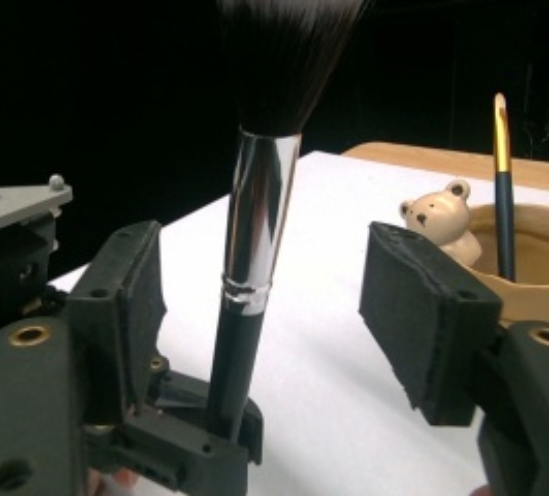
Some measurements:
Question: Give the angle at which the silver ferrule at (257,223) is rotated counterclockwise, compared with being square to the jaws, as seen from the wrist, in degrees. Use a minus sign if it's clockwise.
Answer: -6

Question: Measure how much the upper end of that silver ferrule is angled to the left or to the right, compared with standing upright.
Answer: 20 degrees to the right

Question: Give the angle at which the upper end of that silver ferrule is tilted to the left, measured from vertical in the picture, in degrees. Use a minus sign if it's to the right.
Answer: -9

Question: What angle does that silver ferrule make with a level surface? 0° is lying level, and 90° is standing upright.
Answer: 70 degrees

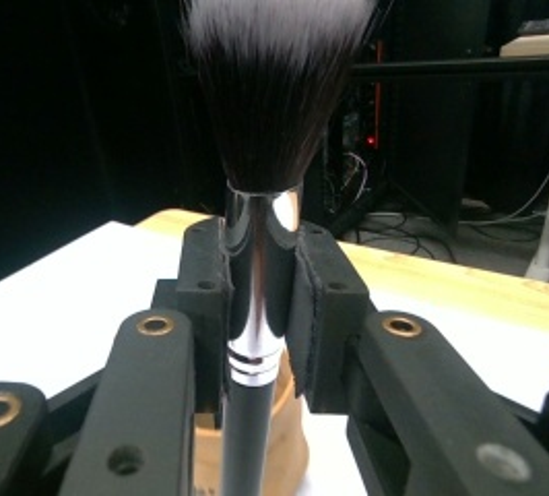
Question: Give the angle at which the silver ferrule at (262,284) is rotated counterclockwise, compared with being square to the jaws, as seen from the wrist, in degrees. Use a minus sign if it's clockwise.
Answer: -2

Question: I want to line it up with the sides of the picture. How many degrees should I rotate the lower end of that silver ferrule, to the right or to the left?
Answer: turn it 5 degrees to the right

